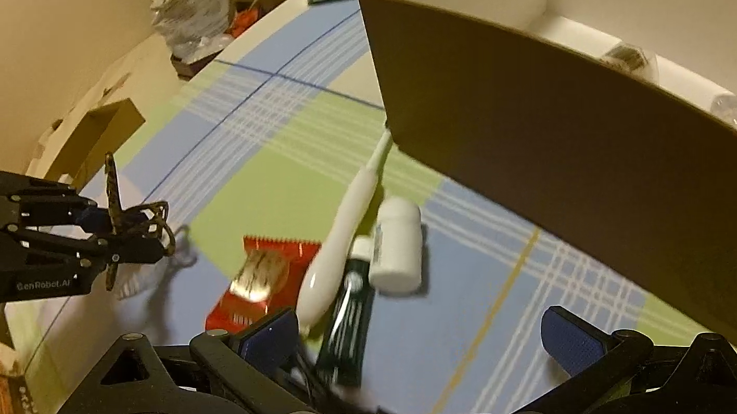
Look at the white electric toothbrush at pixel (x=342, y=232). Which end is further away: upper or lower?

Upper

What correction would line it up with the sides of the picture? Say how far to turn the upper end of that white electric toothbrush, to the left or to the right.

Turn it 23° left

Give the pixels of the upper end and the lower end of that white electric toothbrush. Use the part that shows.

(x=388, y=130) and (x=300, y=335)

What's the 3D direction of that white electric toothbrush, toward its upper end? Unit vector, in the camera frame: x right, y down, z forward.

(0.30, -0.74, 0.60)

